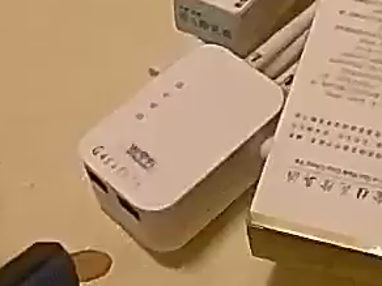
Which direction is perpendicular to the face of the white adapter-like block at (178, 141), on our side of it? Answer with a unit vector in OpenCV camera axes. [-0.14, -0.57, -0.81]
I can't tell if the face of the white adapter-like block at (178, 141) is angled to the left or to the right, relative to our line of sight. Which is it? left
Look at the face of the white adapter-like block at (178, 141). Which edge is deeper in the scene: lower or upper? upper
